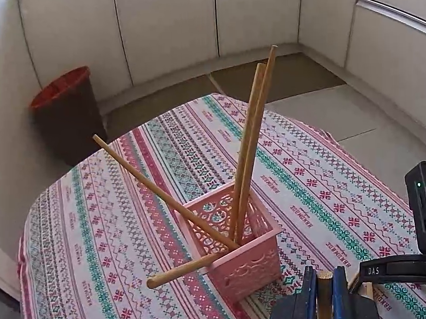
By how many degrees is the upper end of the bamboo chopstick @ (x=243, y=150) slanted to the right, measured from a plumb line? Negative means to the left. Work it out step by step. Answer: Ends: upper (x=262, y=63); lower (x=231, y=239)
Axis, lower to upper (right, down, forward): [0.13, -0.98, -0.16]
Up: [-0.19, -0.72, -0.66]
Result: 21
